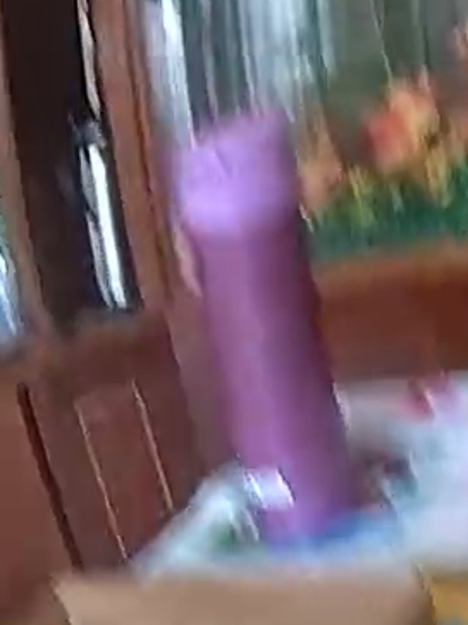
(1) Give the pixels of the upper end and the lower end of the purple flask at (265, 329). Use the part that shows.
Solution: (225, 122) and (319, 535)
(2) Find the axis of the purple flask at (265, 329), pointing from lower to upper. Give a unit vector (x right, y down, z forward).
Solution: x=-0.26, y=-0.95, z=-0.16
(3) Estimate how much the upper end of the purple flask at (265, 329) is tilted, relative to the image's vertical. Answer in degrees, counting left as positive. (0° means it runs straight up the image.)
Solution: 13
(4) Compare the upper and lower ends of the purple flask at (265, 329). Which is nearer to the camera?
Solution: the upper end
